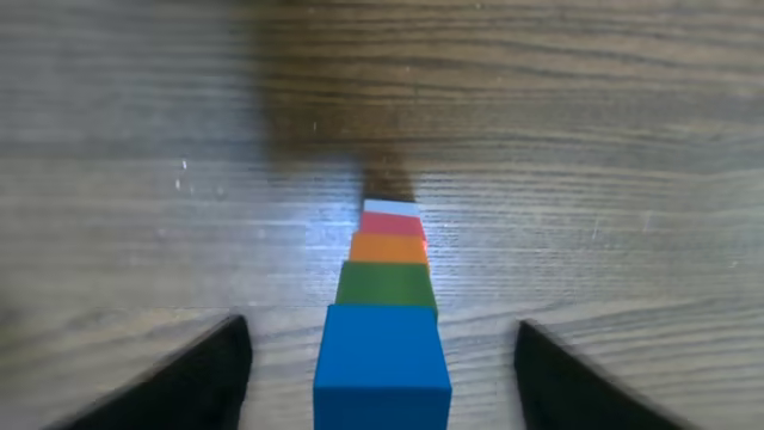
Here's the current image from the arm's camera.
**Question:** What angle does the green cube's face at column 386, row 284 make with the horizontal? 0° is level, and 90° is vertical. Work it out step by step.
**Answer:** Normal (right, down, forward): [0.02, -0.90, -0.43]
Up: [0.02, 0.32, -0.95]
Result: 83 degrees.

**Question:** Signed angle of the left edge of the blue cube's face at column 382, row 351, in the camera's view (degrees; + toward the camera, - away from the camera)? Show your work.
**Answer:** Normal (right, down, forward): [0.02, -0.93, -0.36]
Result: 2

